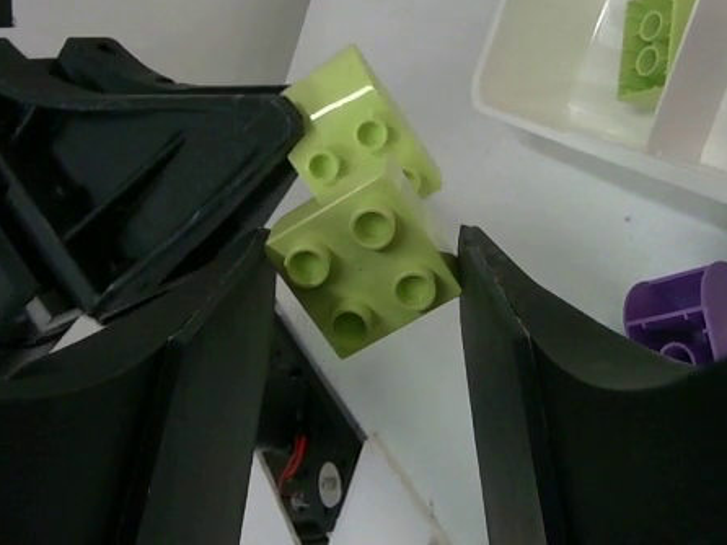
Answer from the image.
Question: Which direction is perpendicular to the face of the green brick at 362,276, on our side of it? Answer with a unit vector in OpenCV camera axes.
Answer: (-0.07, 0.39, -0.92)

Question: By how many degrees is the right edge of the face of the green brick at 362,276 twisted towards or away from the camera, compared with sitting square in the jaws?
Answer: towards by 2 degrees

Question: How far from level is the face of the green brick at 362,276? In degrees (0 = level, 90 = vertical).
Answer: 60 degrees

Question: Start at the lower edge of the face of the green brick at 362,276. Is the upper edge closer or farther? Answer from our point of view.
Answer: closer

